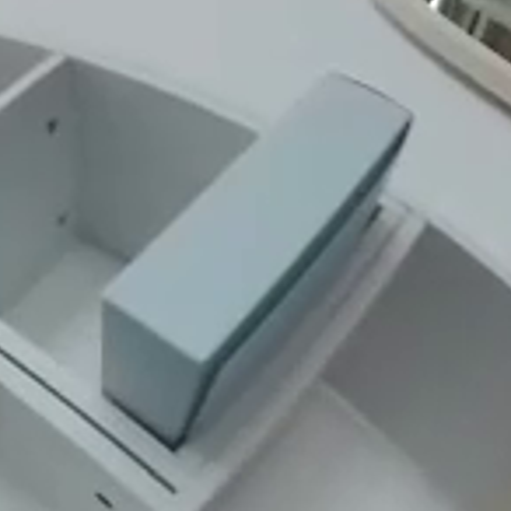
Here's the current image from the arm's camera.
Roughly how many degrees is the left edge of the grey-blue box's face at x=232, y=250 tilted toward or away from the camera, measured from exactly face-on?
Toward the camera by 14 deg.
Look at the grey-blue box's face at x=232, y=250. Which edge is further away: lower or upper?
The upper edge.
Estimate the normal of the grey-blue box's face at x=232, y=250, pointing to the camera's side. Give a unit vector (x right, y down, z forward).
[0.22, -0.64, -0.74]
